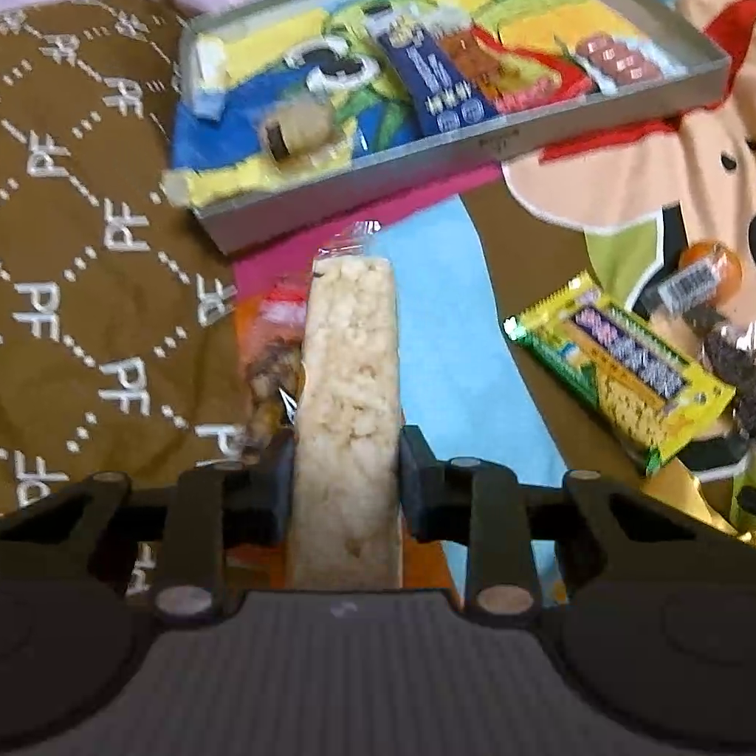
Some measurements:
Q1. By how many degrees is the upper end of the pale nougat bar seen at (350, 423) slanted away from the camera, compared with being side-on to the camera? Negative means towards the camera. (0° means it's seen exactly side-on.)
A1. 36

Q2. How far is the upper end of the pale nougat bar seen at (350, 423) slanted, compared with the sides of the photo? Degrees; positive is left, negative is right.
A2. -2

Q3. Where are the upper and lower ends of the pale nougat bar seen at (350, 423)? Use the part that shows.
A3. (356, 255) and (344, 590)

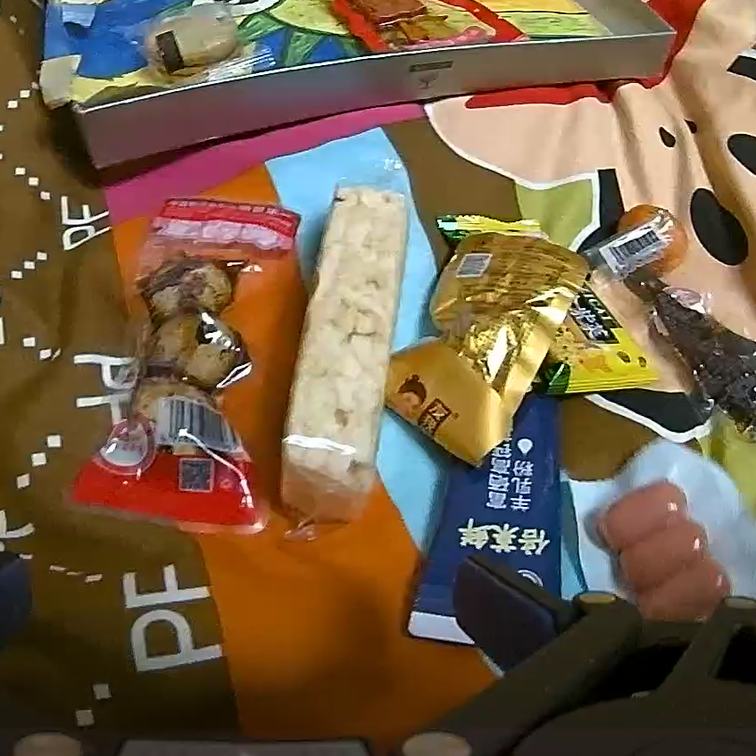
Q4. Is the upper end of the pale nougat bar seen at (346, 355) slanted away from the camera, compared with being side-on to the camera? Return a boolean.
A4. true

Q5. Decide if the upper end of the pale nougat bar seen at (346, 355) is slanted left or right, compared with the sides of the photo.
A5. right

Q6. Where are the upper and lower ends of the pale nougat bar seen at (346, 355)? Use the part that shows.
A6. (373, 187) and (315, 522)

